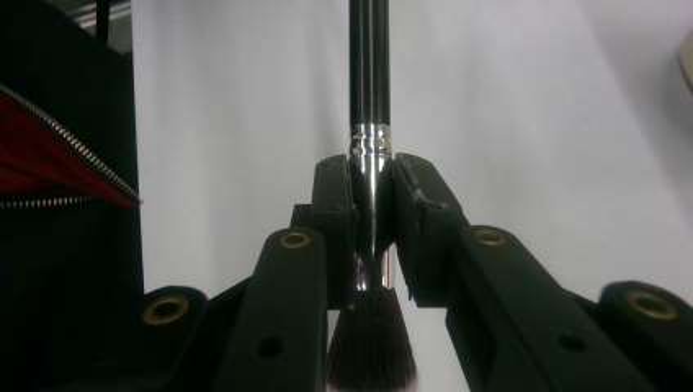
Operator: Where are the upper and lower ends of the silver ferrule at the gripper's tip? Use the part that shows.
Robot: (371,124) and (375,289)
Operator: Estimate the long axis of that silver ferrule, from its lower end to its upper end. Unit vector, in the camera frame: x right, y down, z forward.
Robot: (-0.02, -1.00, -0.05)
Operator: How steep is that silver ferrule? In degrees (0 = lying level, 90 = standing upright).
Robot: 20 degrees.
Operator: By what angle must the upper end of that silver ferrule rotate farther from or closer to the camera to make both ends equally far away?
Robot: Turn it farther from the camera by 5 degrees.
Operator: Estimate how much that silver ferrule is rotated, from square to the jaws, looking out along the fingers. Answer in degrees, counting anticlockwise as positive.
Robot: 2
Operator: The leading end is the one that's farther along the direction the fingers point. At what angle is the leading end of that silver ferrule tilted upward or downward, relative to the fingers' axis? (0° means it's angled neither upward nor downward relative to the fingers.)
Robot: Up by 75 degrees.
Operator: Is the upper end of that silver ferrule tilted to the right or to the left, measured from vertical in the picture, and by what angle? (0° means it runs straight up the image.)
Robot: Left by 1 degree.
